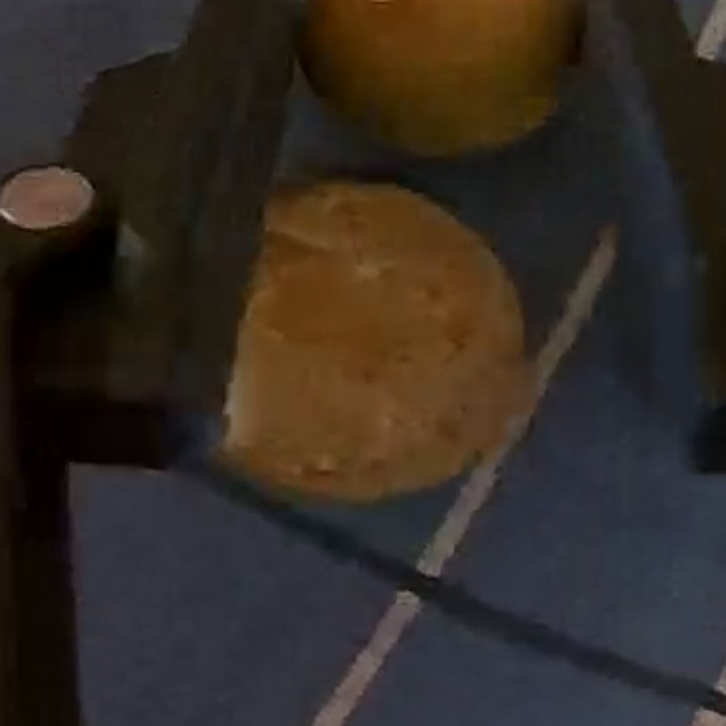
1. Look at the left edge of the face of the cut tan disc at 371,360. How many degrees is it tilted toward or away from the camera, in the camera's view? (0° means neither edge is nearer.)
2 deg away from the camera
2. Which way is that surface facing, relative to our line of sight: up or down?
Down
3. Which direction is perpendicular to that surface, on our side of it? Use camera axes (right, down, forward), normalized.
x=-0.03, y=0.19, z=-0.98
